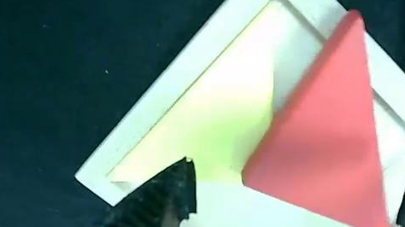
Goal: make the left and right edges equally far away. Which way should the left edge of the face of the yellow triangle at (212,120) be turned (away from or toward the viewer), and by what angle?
turn it toward the viewer by 4°
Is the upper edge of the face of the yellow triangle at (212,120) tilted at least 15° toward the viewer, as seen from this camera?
yes
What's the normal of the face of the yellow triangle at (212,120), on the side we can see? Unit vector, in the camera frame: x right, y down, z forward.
x=-0.09, y=0.46, z=-0.88
